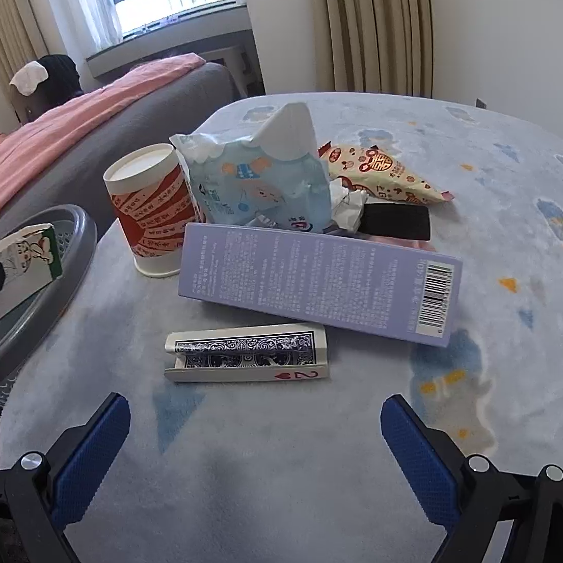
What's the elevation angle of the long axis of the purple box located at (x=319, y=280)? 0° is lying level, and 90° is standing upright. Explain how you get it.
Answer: Ends: right (x=455, y=310); left (x=181, y=255)
Axis, left to right (right, down, forward): [0.94, 0.18, -0.29]
Up: [-0.11, -0.66, -0.74]
Result: 1 deg.
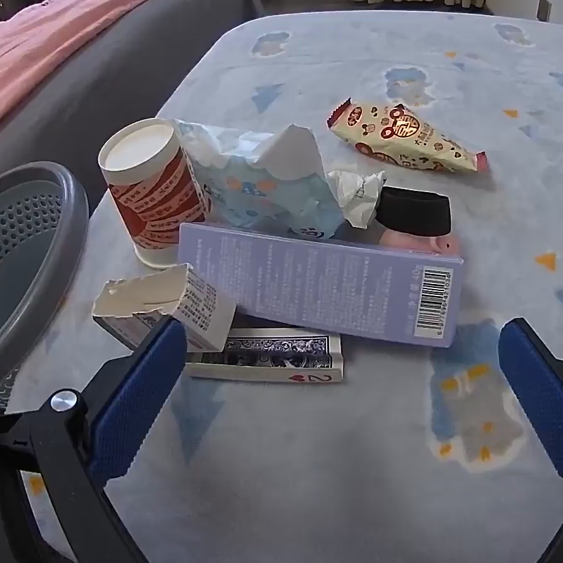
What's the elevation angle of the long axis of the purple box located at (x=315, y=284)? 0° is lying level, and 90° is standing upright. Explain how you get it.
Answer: Ends: right (x=457, y=314); left (x=175, y=246)
Axis, left to right (right, down, forward): [0.92, 0.23, -0.30]
Up: [-0.18, -0.53, -0.83]
Result: 2 deg.
